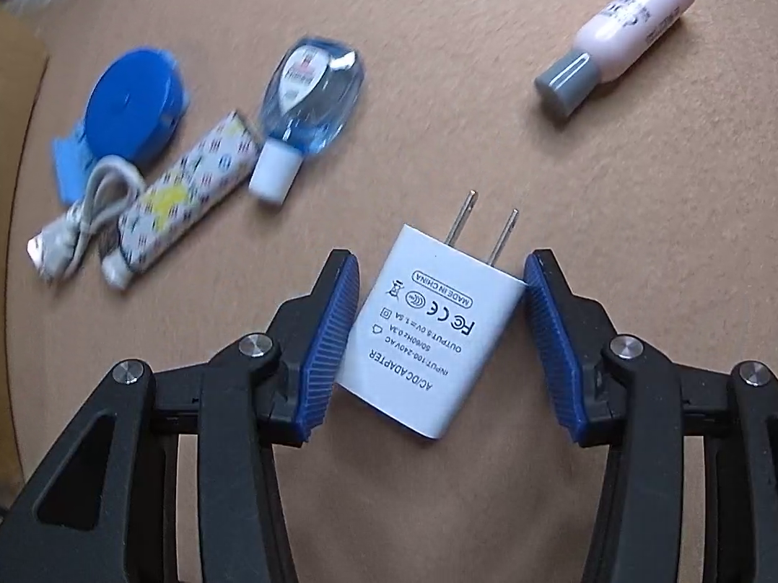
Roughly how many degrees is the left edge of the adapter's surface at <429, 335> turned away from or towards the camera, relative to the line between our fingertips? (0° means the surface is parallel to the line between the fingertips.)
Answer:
Away from the camera by 9°
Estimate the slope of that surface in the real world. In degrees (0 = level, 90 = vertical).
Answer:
3°
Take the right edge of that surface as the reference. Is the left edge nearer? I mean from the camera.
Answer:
No
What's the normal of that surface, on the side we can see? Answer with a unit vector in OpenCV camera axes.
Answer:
(-0.26, -0.01, -0.97)
